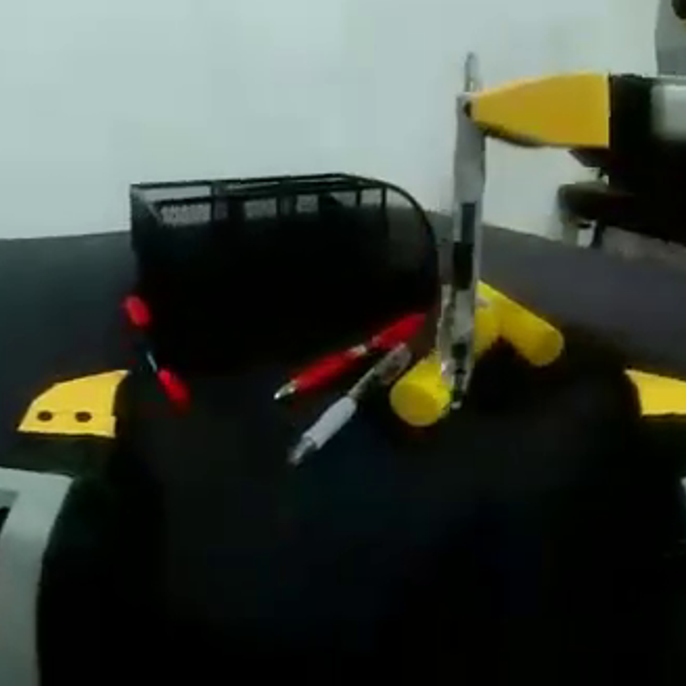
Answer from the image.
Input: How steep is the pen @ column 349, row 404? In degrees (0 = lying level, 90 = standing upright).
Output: 1 degree
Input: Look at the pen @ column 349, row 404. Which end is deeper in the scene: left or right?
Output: right
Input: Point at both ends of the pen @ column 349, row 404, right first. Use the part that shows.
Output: column 407, row 345 and column 288, row 460
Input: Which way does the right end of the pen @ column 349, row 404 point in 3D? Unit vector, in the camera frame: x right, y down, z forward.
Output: [0.50, -0.38, 0.78]
